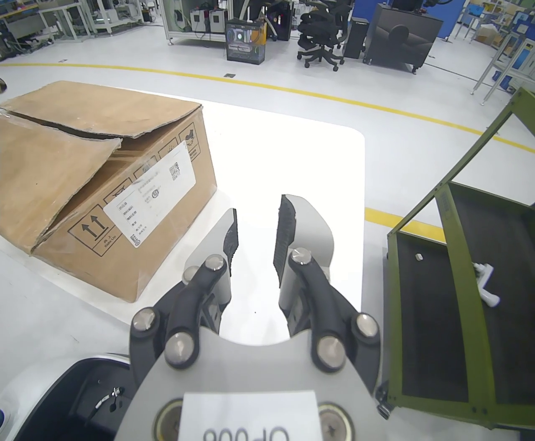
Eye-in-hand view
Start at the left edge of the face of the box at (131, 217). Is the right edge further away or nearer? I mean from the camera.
further away
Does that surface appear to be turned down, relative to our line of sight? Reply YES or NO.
YES
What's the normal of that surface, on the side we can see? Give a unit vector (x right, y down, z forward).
[0.92, 0.33, -0.20]
